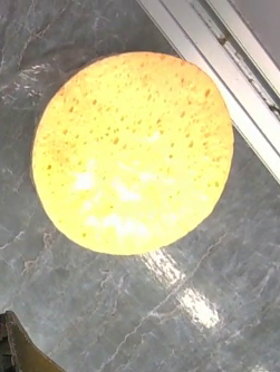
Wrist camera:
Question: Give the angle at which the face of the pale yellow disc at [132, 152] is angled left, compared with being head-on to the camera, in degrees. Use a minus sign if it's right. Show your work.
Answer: Normal (right, down, forward): [0.18, 0.13, -0.97]
Result: -9

